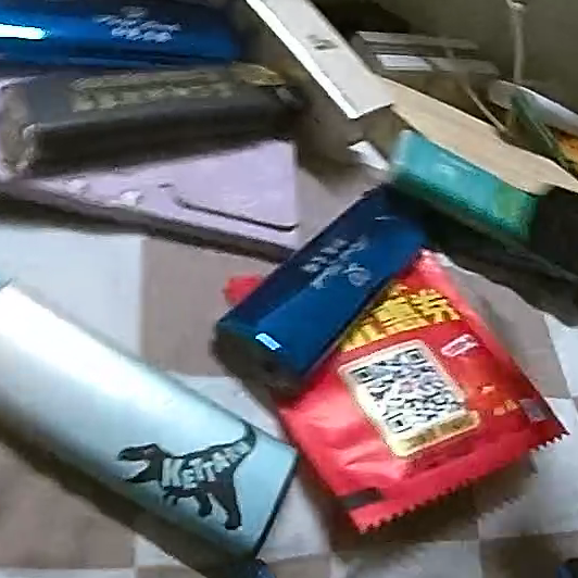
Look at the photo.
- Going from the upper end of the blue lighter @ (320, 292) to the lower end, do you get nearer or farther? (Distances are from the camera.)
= nearer
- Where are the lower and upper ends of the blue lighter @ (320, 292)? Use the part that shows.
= (241, 378) and (402, 207)
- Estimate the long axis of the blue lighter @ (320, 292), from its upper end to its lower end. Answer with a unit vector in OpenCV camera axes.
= x=-0.54, y=0.54, z=-0.64
